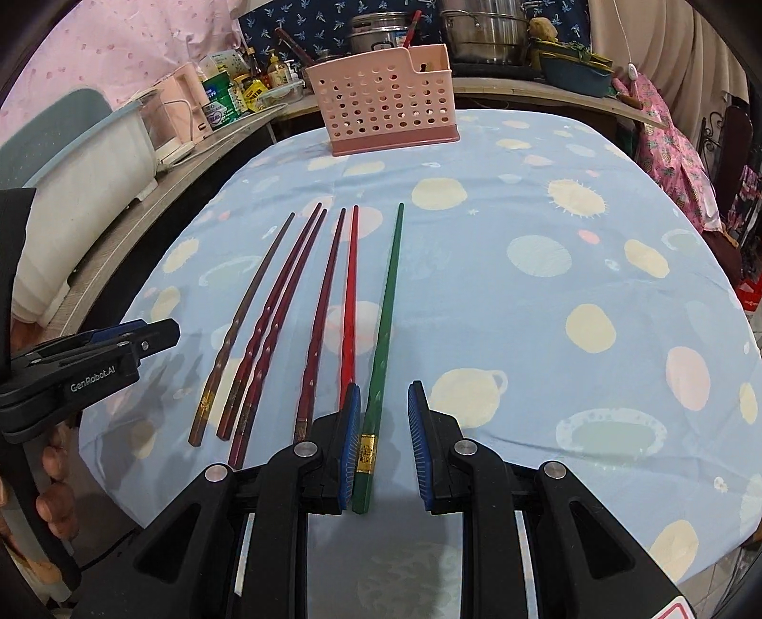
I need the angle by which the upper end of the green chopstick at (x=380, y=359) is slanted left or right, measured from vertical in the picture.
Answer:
8 deg right.
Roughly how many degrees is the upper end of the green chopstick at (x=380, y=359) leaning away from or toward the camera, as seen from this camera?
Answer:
40 deg away.
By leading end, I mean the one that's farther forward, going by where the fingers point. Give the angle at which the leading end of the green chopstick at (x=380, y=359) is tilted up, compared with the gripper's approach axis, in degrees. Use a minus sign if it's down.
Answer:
38
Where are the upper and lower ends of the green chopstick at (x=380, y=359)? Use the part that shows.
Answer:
(x=401, y=203) and (x=359, y=513)
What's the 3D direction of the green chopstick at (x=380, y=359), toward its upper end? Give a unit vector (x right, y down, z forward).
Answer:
x=0.12, y=-0.77, z=0.62
